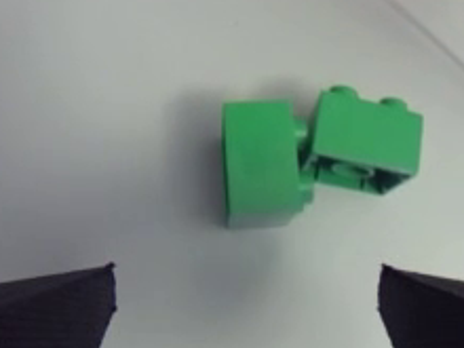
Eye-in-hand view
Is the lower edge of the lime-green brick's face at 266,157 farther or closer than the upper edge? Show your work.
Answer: Normal (right, down, forward): (0.06, -0.21, -0.98)
Result: Closer.
